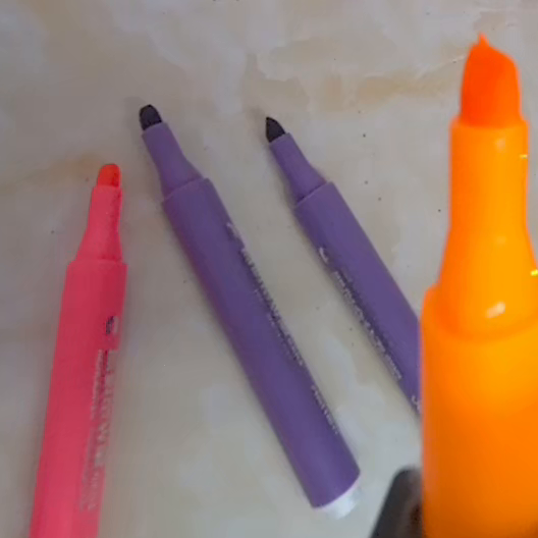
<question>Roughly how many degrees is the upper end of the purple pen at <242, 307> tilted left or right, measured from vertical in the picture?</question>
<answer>27° left</answer>
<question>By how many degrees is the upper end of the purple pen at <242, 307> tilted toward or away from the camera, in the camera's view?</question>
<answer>2° away</answer>
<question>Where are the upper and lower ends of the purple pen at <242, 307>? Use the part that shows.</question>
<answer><142, 107> and <346, 513></answer>
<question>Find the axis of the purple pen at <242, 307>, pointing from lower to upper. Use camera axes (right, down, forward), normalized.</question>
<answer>x=-0.48, y=-0.88, z=0.06</answer>
